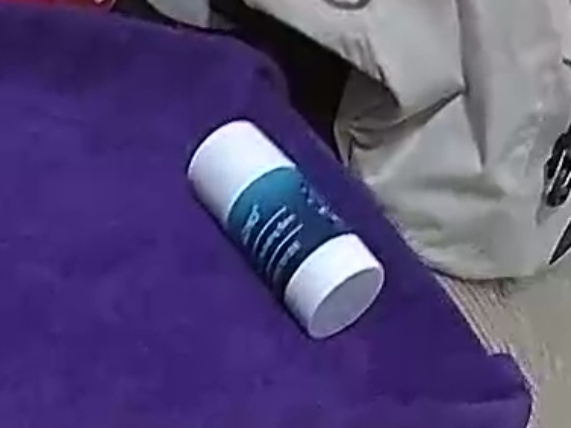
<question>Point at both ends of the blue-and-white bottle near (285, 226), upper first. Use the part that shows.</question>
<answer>(209, 135) and (357, 321)</answer>
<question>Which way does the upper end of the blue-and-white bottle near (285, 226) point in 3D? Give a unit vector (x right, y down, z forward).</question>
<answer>(-0.58, -0.69, 0.43)</answer>
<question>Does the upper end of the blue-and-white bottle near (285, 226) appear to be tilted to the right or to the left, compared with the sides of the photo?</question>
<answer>to the left</answer>
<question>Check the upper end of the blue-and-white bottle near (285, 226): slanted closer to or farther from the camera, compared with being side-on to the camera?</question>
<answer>farther from the camera</answer>
